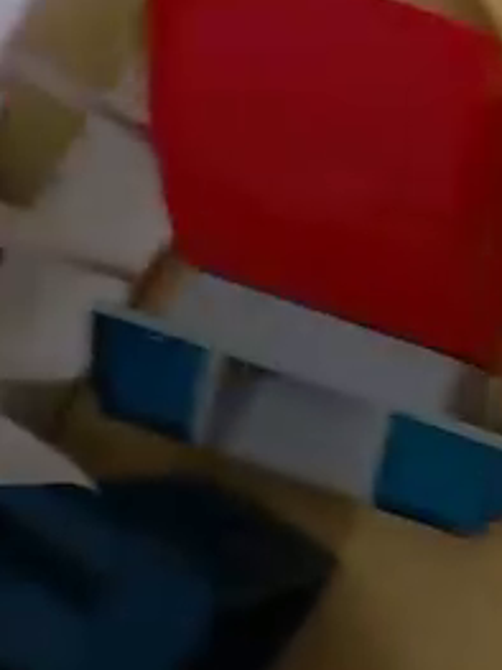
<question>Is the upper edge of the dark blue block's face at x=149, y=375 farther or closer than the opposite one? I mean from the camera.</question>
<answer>Closer</answer>
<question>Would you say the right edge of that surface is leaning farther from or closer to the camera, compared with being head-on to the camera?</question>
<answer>Closer to the camera</answer>
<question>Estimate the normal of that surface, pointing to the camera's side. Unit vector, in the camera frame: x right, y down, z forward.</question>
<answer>[-0.50, 0.09, -0.86]</answer>
